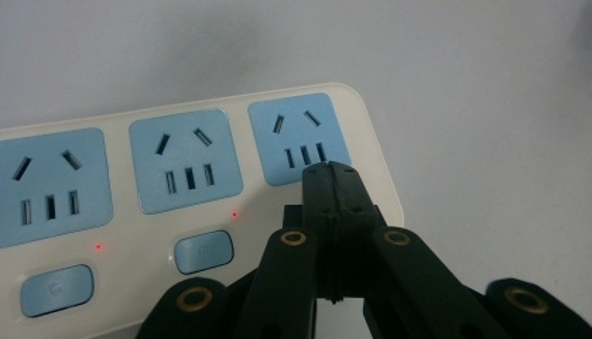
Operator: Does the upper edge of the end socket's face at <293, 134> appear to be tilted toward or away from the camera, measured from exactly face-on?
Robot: Away from the camera
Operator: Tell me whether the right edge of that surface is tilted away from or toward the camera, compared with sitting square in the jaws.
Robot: Away from the camera
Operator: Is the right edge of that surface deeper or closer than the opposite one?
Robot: Deeper
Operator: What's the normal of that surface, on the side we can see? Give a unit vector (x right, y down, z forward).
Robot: (0.19, -0.30, -0.93)
